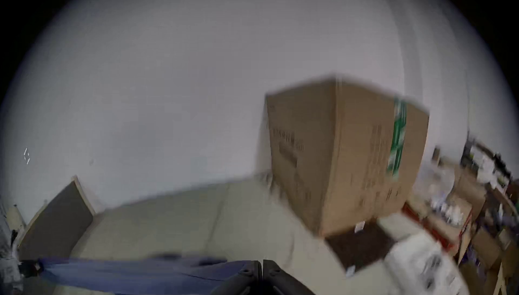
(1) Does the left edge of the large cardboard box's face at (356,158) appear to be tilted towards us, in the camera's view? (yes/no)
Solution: yes
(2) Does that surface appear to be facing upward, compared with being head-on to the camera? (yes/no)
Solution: no
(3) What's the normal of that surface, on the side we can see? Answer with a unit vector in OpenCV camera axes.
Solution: (0.15, 0.26, -0.95)
